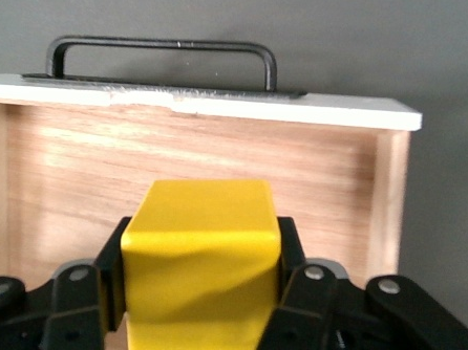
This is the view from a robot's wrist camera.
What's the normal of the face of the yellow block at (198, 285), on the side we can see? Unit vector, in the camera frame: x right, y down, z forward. x=0.03, y=0.35, z=-0.93
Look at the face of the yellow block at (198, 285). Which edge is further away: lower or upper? Lower
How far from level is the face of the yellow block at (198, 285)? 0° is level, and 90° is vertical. 10 degrees
